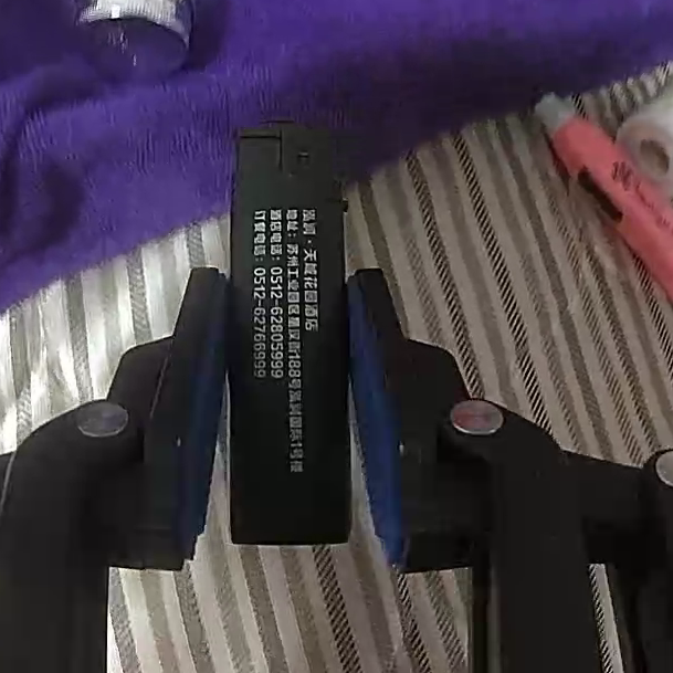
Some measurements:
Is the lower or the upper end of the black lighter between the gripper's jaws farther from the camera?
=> Upper.
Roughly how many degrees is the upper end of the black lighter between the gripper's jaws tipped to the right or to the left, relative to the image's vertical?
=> 1 degree right.
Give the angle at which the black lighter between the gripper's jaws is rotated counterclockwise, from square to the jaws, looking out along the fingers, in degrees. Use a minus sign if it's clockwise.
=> -1
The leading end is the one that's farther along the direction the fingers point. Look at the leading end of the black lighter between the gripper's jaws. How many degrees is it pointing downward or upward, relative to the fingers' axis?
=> 46 degrees up.
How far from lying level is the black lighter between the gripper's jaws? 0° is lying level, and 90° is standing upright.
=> 3 degrees.
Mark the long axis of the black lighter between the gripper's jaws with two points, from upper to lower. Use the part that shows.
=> 291,124 and 285,545
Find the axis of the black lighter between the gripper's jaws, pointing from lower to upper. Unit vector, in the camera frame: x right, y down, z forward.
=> x=-0.01, y=-0.99, z=0.17
